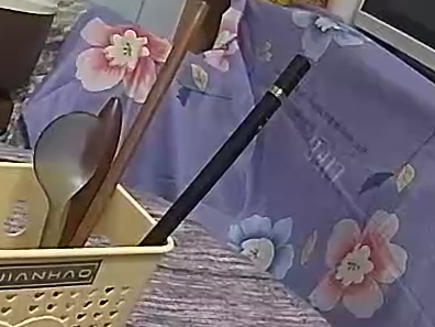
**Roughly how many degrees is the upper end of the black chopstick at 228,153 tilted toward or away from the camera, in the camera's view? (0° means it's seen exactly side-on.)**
4° away from the camera

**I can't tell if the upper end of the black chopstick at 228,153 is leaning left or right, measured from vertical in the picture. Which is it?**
right

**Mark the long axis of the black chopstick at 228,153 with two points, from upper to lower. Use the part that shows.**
307,57 and 146,248

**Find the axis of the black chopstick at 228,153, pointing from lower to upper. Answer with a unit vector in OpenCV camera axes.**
x=0.66, y=-0.75, z=0.05

